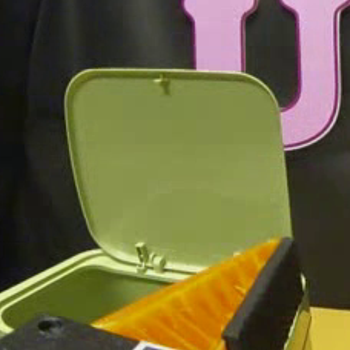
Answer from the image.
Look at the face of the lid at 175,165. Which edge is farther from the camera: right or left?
left
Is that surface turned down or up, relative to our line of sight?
down
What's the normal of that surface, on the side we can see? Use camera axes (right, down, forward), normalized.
[-0.38, 0.34, -0.86]
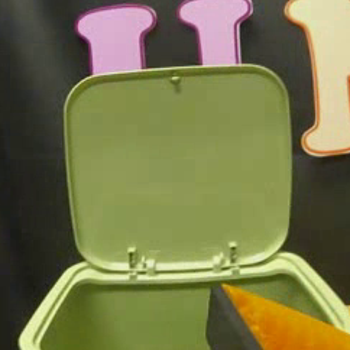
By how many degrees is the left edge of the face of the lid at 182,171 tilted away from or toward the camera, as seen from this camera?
toward by 2 deg
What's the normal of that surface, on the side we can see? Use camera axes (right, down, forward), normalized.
[0.01, 0.30, -0.95]
